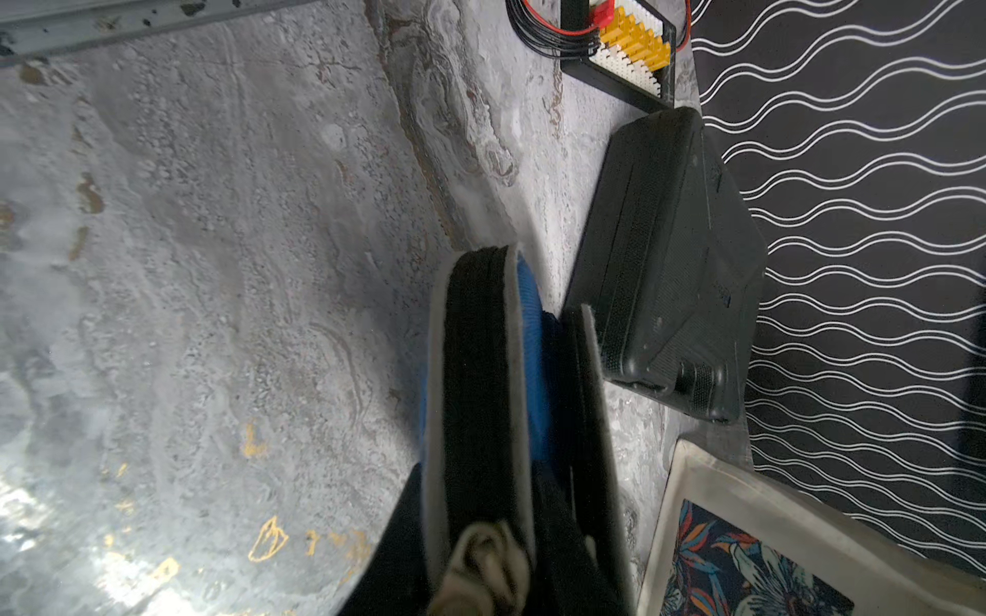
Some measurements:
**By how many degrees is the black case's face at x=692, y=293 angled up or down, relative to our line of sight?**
down by 6°

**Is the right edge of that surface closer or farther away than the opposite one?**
farther away

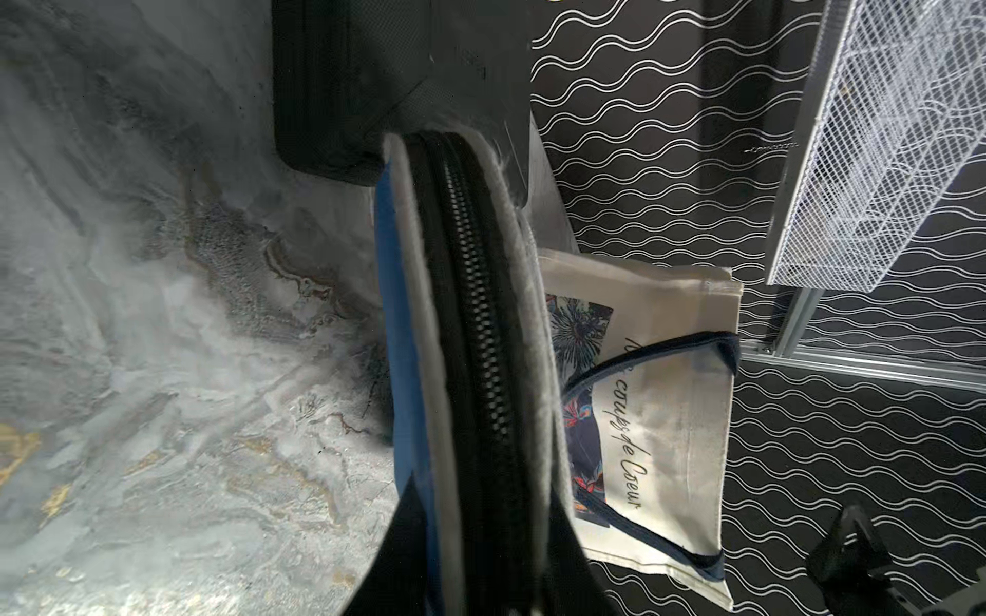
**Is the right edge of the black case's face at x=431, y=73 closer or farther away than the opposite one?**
farther away

